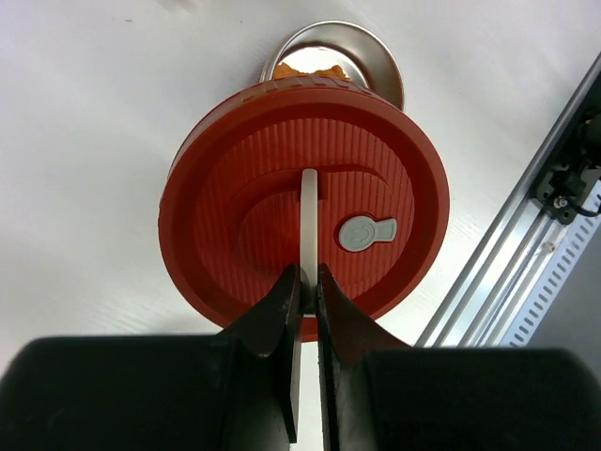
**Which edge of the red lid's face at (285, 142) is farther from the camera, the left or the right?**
Right.

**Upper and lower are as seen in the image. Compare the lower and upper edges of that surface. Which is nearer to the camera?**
Upper.

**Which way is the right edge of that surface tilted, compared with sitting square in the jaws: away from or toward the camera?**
Away.

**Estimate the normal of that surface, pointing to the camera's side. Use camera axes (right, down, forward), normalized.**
(0.19, 0.47, -0.86)

